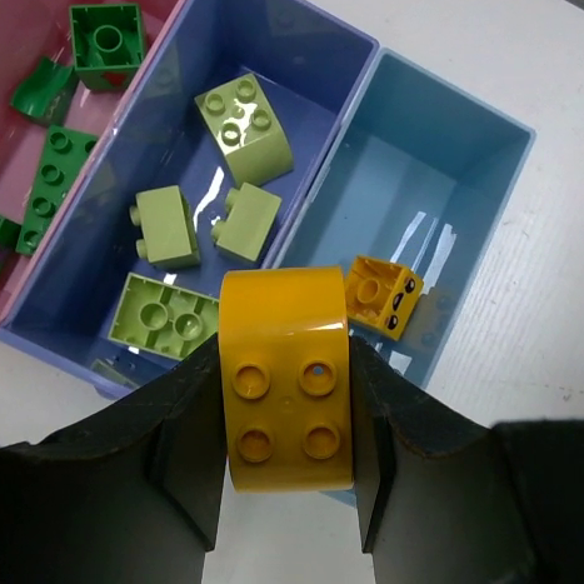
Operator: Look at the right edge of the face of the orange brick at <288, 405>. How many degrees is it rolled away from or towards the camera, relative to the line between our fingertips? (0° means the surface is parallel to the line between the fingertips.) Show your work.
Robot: Normal (right, down, forward): [-0.10, 0.10, -0.99]
Line between the fingertips: [1.00, -0.01, -0.04]
Result: 4° towards the camera.
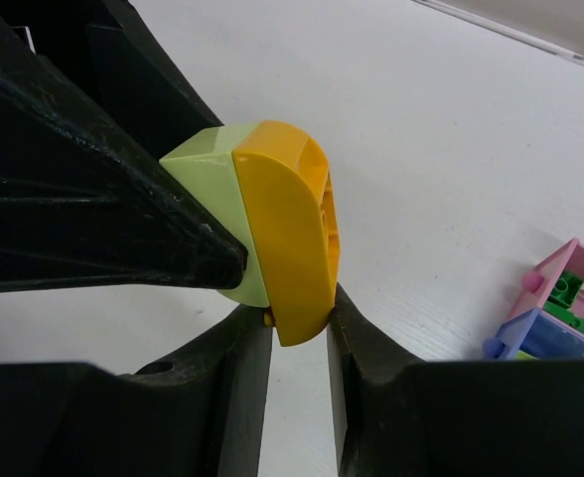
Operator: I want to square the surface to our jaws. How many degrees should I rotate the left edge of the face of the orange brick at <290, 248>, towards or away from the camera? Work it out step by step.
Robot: Normal (right, down, forward): [0.01, 0.53, -0.85]
Line between the fingertips: [1.00, -0.01, -0.06]
Result: Turn it 3° away from the camera.
